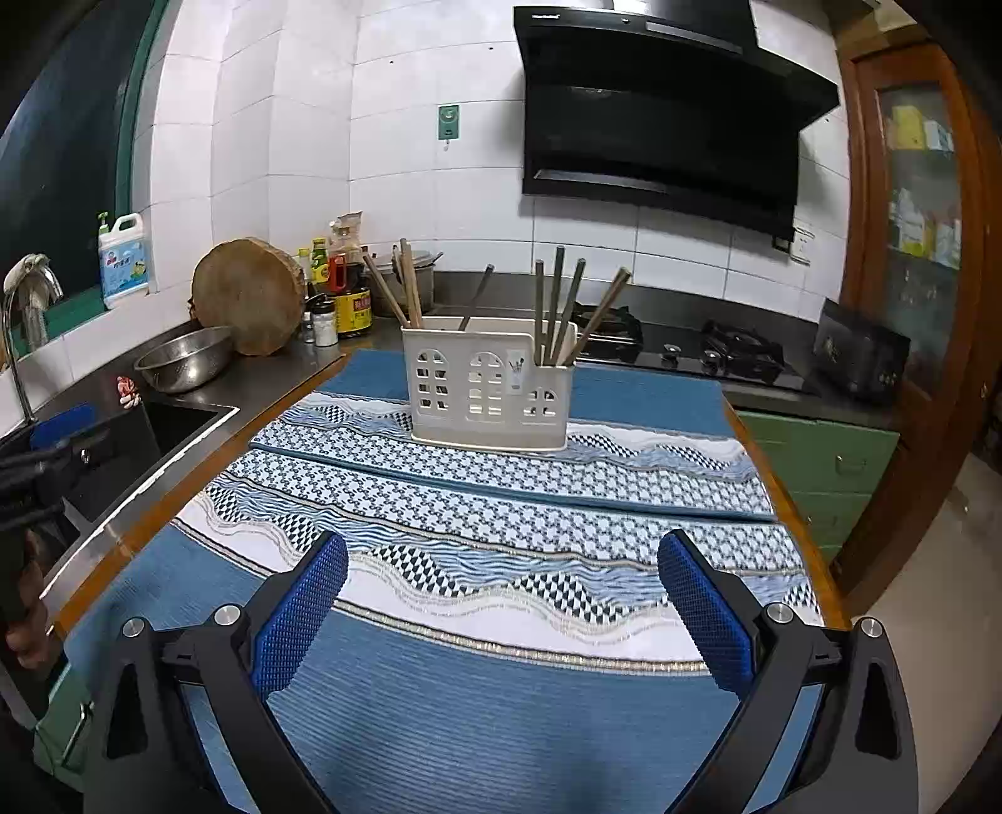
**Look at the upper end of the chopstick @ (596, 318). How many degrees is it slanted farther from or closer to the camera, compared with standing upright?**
21° closer to the camera

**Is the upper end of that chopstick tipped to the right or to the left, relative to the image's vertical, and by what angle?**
32° to the right

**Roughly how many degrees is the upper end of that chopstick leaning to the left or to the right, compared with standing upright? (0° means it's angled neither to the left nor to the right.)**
23° to the right

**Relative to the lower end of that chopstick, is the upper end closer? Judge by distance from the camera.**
yep

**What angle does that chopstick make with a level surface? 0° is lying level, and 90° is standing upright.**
60°

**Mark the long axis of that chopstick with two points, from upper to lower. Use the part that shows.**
(627, 269) and (565, 367)

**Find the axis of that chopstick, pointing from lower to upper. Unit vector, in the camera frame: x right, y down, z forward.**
x=0.29, y=-0.57, z=-0.77

